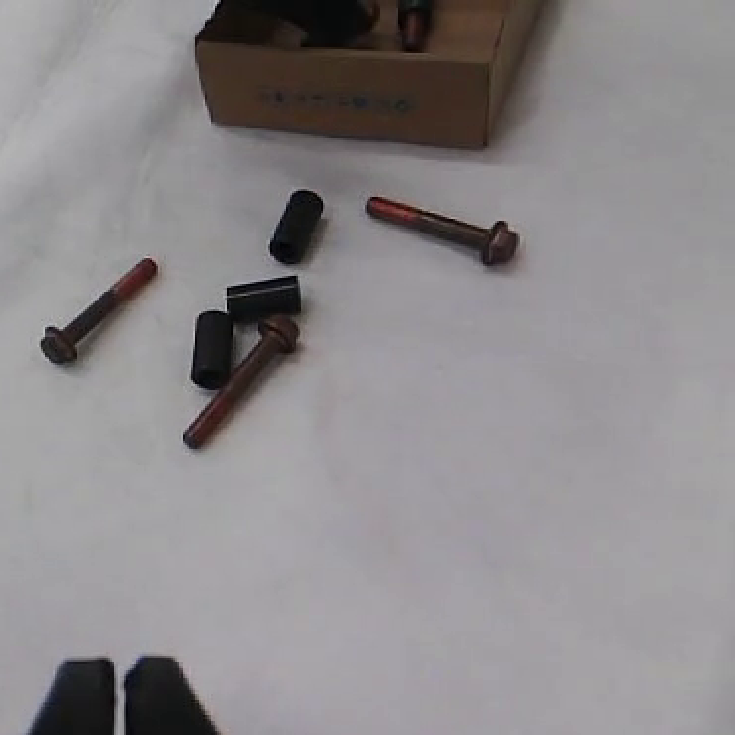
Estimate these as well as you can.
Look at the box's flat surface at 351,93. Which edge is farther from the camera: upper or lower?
The lower edge.

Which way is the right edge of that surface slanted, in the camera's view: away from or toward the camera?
Toward the camera.

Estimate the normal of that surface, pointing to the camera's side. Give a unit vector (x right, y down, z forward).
[-0.34, 0.74, -0.58]

